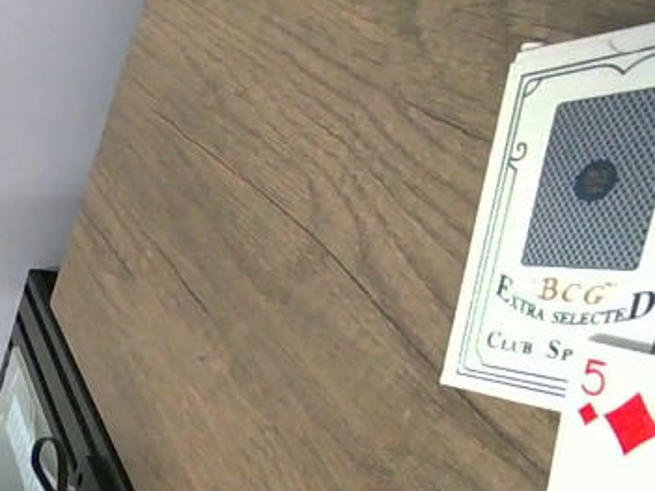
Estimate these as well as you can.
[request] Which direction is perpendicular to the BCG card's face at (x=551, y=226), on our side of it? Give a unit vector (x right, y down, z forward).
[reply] x=-0.76, y=-0.14, z=-0.64
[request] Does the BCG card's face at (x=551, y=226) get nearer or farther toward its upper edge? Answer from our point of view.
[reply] farther
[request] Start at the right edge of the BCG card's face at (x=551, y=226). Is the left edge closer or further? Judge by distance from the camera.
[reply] further
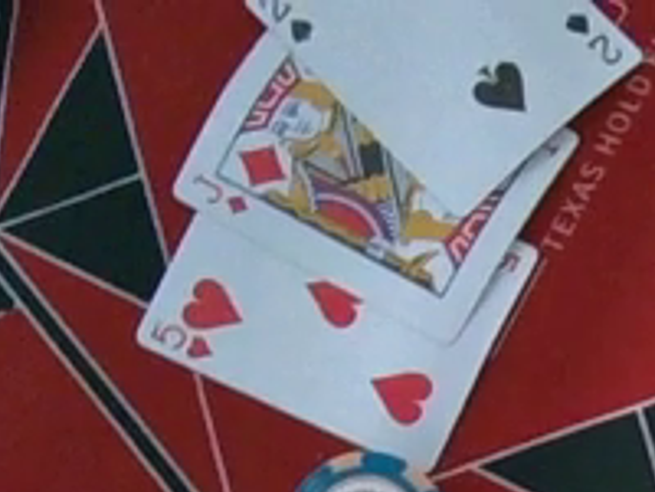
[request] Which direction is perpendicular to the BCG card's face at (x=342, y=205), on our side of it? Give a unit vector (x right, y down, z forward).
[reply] x=-0.44, y=-0.41, z=-0.80
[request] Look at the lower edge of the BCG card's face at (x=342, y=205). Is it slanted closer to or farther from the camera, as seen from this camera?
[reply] closer
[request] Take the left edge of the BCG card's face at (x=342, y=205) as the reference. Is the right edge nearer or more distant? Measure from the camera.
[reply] nearer
